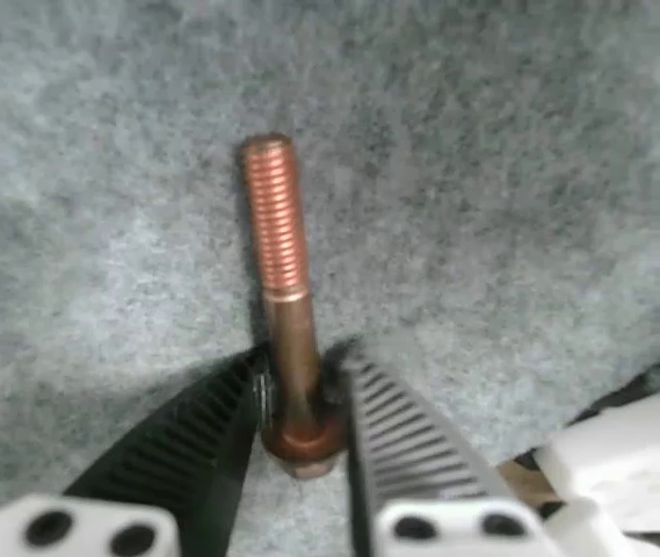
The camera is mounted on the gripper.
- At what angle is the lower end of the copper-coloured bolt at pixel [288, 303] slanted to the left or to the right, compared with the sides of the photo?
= to the right by 7 degrees
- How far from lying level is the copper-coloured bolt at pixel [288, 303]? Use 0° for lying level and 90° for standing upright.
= 4 degrees
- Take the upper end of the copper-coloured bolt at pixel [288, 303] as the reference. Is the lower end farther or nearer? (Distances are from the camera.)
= farther
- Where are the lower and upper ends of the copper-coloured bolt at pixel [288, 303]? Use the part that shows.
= [311, 477] and [267, 134]
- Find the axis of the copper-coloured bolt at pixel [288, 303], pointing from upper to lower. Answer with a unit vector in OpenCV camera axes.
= x=0.08, y=0.89, z=0.45
